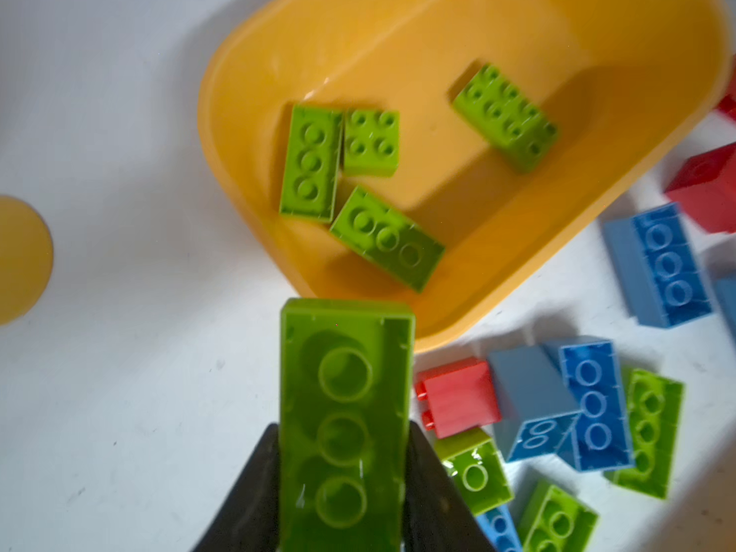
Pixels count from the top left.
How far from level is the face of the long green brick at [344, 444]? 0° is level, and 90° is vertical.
4 degrees
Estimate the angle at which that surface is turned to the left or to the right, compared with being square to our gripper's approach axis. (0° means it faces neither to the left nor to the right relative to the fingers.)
1 degree left
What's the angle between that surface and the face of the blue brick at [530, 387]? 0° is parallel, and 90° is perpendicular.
51 degrees
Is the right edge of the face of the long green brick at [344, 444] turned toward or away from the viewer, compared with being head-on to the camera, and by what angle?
0 degrees
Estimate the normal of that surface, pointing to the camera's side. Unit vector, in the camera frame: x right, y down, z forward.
[0.07, 0.05, -1.00]
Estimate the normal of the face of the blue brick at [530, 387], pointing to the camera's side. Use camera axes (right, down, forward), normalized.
[-0.04, -0.74, -0.67]
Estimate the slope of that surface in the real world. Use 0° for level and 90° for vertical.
48 degrees
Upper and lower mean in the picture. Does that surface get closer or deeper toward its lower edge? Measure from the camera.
closer
